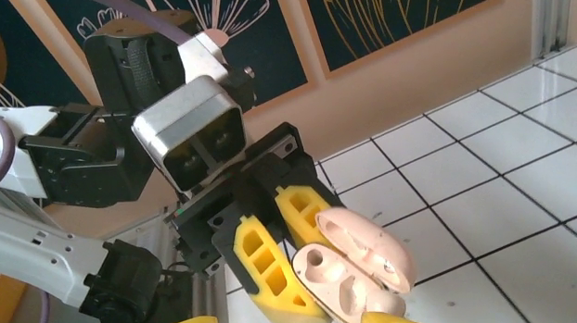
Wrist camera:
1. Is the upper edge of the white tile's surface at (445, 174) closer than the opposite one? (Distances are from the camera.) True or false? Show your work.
Normal (right, down, forward): x=-0.36, y=-0.77, z=-0.53
Result: false
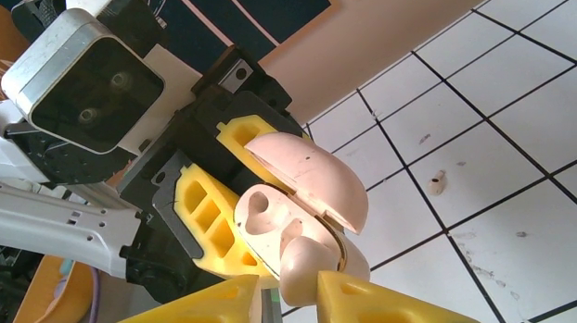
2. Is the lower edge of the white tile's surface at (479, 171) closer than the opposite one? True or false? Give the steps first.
Normal (right, down, forward): x=-0.59, y=-0.59, z=-0.55
Result: true
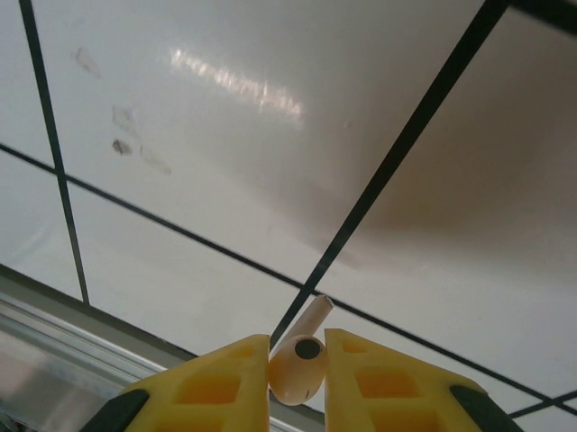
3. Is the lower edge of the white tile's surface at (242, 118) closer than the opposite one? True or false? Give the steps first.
Normal (right, down, forward): x=-0.29, y=0.63, z=-0.72
Result: false
